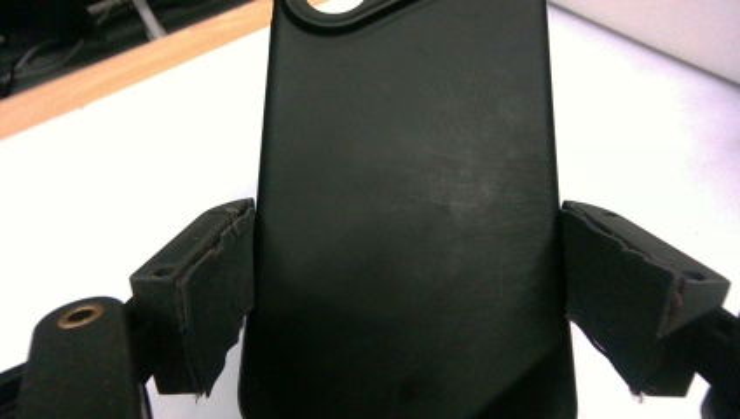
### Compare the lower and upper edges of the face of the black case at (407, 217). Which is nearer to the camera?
lower

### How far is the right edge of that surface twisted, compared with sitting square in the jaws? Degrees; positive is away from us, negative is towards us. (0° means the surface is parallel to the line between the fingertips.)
-5

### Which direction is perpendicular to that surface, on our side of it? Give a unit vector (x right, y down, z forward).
x=-0.08, y=-0.18, z=-0.98

